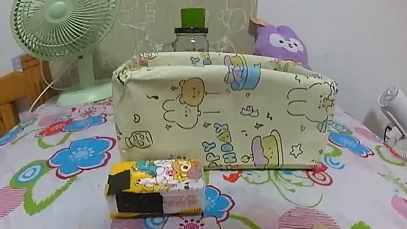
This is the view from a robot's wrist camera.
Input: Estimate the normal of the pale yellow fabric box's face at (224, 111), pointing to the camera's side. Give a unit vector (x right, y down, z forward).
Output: x=0.15, y=0.36, z=-0.92
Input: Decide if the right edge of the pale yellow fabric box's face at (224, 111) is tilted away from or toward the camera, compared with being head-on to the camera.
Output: Away.
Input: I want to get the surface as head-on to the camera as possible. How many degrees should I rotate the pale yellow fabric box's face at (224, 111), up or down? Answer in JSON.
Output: {"turn": "up", "degrees": 21}
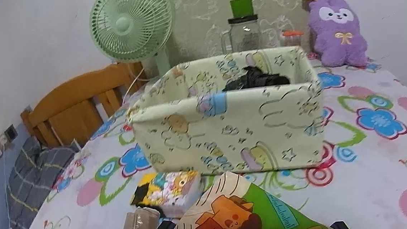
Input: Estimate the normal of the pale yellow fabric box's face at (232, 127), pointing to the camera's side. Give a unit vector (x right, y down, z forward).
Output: x=-0.21, y=0.53, z=-0.82
